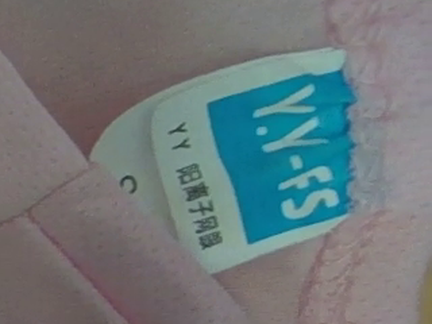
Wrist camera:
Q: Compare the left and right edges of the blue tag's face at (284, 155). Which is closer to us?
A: the left edge
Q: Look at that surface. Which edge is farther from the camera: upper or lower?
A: the lower edge
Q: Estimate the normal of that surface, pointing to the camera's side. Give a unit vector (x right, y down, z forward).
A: [0.25, 0.19, -0.95]
